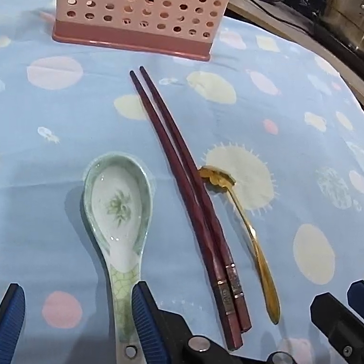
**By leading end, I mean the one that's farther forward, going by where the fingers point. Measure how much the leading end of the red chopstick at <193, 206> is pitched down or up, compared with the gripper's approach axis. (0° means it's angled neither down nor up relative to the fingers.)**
44 deg up

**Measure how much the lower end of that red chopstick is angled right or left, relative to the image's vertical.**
21 deg right

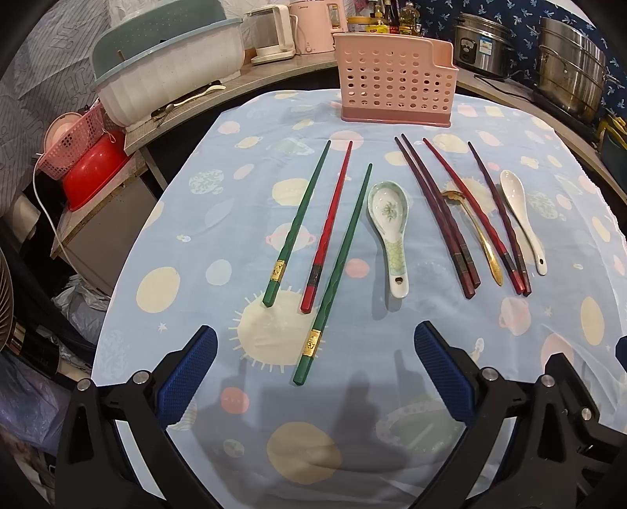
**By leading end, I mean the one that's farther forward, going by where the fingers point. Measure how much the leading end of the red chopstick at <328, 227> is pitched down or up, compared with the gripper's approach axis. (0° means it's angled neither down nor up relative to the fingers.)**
41 deg up

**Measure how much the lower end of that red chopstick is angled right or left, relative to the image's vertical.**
15 deg left

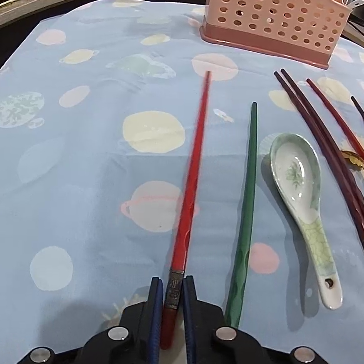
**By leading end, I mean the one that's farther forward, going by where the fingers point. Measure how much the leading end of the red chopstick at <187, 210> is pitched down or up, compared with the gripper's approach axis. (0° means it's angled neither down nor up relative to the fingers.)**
46 deg up

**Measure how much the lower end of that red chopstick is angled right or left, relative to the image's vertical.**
9 deg left

